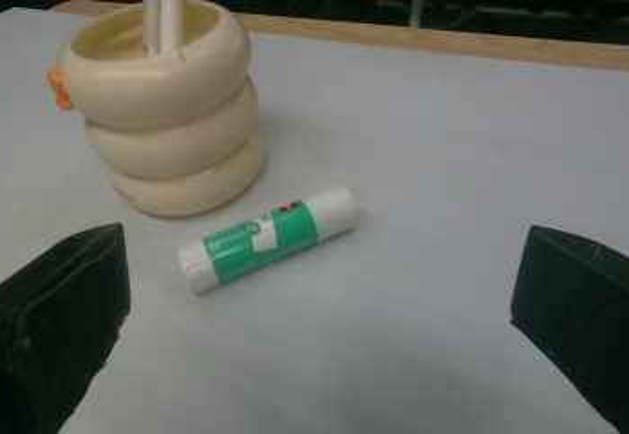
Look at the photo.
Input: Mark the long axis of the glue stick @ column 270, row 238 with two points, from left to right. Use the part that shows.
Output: column 184, row 272 and column 354, row 204
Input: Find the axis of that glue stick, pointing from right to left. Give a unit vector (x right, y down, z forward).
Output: x=-0.88, y=0.35, z=-0.31
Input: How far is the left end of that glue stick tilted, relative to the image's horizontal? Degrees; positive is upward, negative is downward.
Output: -22
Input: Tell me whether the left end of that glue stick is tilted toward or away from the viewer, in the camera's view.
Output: toward
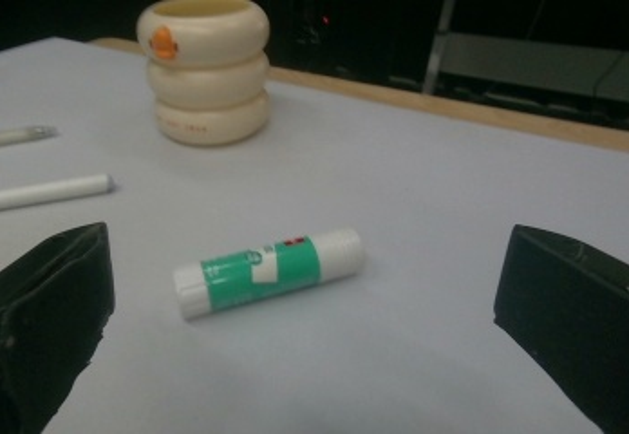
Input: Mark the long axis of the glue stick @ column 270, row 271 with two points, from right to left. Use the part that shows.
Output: column 362, row 247 and column 177, row 294
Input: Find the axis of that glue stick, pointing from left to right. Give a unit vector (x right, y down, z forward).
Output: x=0.91, y=-0.21, z=0.36
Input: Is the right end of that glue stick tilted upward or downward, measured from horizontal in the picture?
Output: up
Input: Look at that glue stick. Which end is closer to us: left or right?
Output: left
